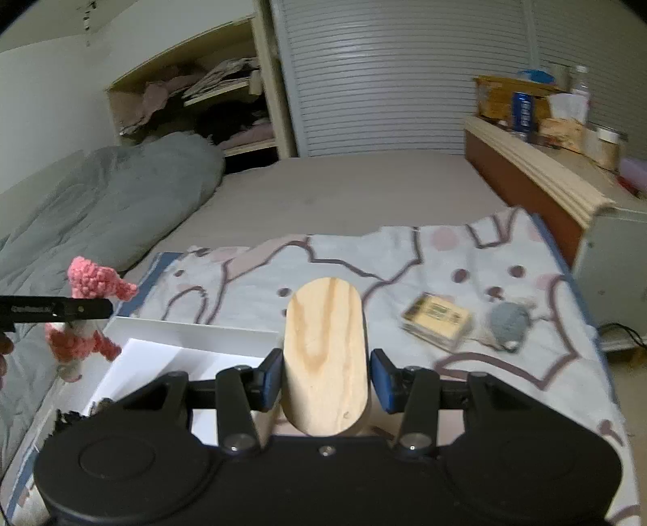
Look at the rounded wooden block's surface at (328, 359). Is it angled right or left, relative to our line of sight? Left
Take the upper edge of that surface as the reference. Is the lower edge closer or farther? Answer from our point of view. Closer
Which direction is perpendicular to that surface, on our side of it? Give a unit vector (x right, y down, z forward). (-0.20, -0.68, -0.71)
